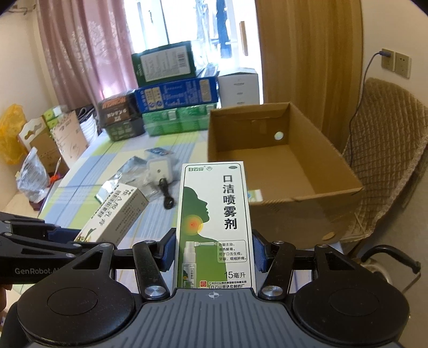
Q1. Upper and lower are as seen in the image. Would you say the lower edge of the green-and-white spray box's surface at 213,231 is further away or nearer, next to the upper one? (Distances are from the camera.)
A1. Nearer

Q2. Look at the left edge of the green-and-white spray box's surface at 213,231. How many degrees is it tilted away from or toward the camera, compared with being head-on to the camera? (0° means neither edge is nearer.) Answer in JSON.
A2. {"direction": "away", "degrees": 4}

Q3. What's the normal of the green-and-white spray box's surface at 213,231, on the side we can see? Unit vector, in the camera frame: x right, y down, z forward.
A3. x=-0.06, y=-0.61, z=-0.79

